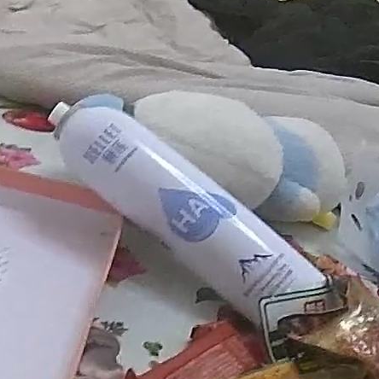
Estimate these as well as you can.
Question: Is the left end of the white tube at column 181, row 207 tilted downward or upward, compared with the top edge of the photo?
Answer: Up.

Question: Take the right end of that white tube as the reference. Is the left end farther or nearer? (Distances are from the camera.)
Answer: Farther.

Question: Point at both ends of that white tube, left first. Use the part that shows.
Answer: column 53, row 110 and column 304, row 312

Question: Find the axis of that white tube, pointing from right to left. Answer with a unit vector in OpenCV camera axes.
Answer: (-0.76, -0.63, 0.19)

